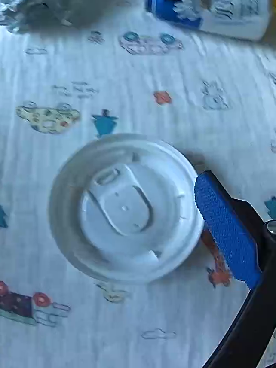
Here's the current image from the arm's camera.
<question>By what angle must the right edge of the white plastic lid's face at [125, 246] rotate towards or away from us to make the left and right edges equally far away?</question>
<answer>turn it towards us by 1°</answer>
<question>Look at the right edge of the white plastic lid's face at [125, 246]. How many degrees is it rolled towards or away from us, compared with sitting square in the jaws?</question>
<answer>towards us by 6°</answer>
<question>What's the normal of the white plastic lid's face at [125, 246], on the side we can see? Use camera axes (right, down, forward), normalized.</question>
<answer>(0.06, -0.11, -0.99)</answer>
